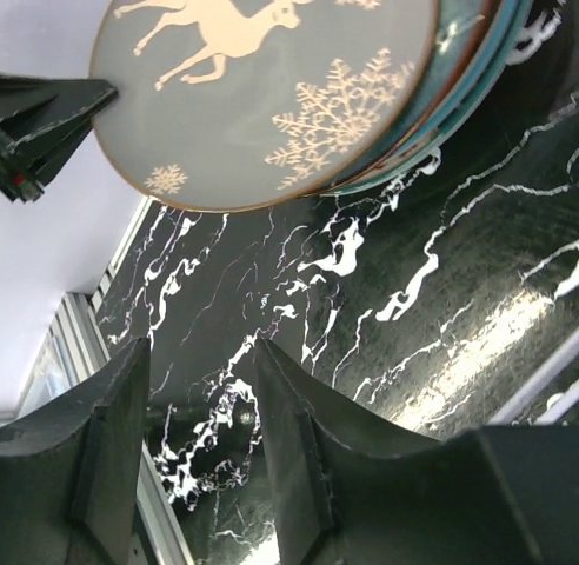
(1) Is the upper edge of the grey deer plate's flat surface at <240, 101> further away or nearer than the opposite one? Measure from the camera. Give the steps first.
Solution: Normal (right, down, forward): (-0.23, -0.19, -0.95)
Result: Further away.
